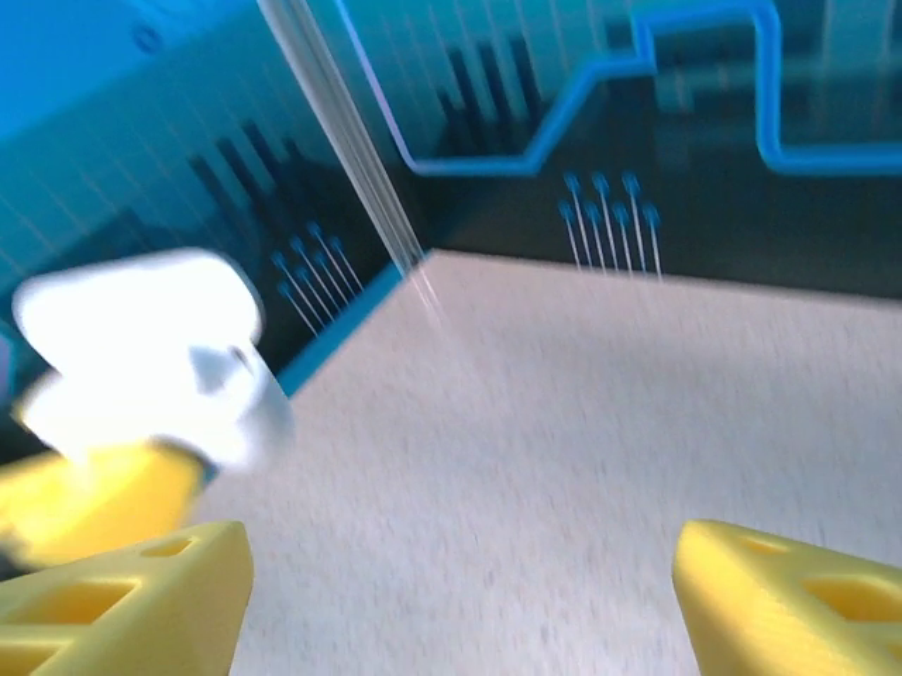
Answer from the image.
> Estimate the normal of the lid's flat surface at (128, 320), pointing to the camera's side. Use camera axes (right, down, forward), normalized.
(-0.09, 0.31, -0.95)
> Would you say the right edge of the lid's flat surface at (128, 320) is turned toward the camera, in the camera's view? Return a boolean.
True
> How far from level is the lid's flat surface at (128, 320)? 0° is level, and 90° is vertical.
67 degrees
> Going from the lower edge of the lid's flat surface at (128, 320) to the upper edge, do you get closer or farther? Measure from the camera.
Closer
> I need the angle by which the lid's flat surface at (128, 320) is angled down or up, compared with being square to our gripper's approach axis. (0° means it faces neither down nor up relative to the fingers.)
8 degrees up
